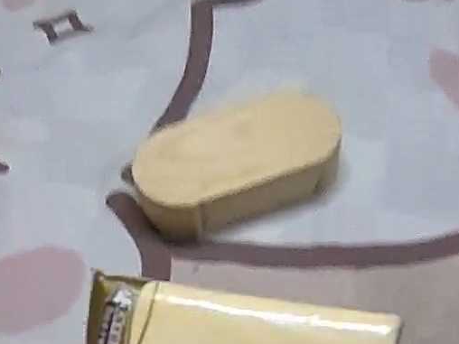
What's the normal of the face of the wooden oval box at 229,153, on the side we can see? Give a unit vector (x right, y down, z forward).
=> (0.01, -0.62, -0.78)
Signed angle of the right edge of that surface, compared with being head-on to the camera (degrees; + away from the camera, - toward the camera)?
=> 1
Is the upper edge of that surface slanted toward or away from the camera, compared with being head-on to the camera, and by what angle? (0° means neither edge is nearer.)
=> Away from the camera by 40°.
